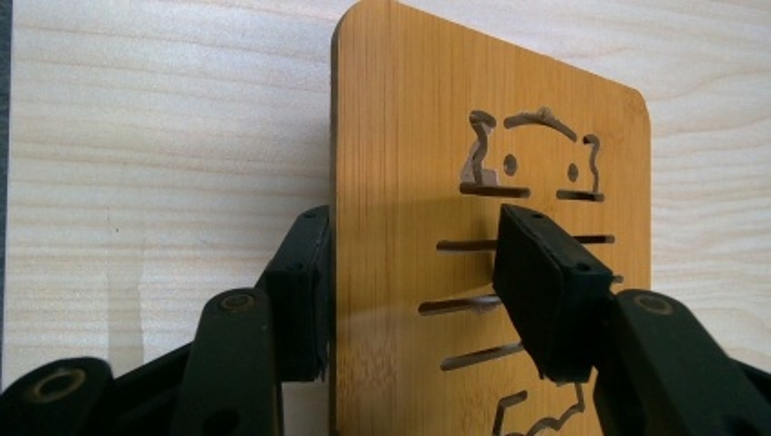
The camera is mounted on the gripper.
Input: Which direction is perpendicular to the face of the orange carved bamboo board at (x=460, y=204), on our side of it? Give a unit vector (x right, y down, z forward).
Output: [0.47, -0.01, -0.88]
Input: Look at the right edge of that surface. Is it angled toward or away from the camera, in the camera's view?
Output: away
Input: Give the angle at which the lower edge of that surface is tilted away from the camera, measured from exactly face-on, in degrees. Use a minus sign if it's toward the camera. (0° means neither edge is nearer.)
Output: -3
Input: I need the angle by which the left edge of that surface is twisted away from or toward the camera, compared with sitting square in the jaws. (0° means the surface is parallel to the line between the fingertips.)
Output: 28 degrees toward
